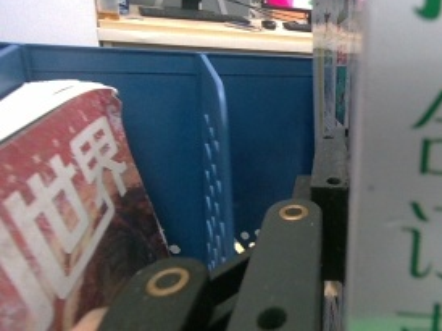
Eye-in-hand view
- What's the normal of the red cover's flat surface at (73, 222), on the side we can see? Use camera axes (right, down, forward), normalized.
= (0.97, -0.20, -0.14)
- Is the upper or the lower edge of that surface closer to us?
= lower
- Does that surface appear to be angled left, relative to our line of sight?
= no
